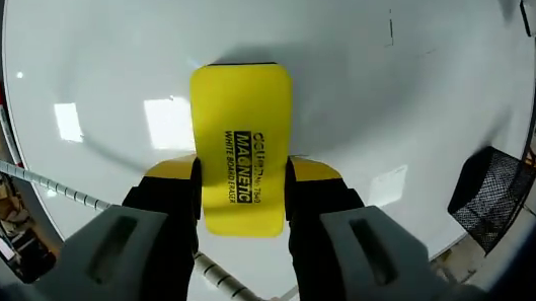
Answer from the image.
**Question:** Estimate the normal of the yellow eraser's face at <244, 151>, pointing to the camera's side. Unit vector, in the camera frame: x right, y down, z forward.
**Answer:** (0.04, 0.43, -0.90)

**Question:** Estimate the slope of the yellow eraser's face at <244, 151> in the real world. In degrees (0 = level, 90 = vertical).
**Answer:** 1°

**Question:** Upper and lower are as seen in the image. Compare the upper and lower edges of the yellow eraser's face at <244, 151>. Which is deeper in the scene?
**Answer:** The lower edge

